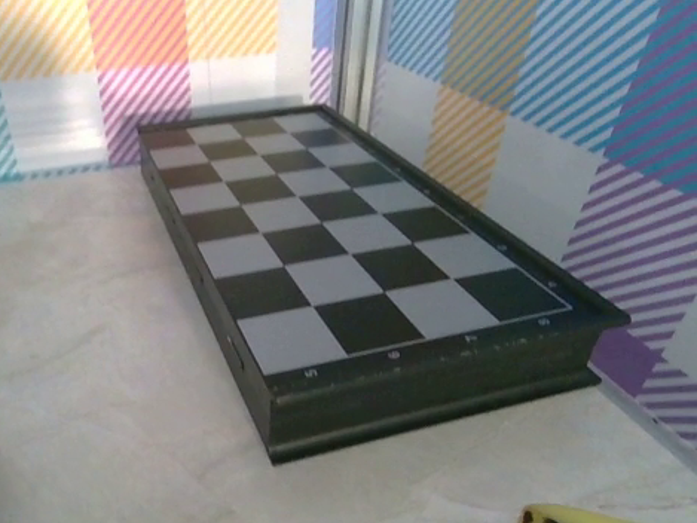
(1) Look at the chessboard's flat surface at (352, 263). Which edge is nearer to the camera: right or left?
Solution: the left edge
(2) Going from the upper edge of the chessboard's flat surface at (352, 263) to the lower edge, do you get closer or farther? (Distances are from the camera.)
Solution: closer
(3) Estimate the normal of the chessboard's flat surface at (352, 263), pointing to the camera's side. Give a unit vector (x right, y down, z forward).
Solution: (0.09, -0.85, -0.51)
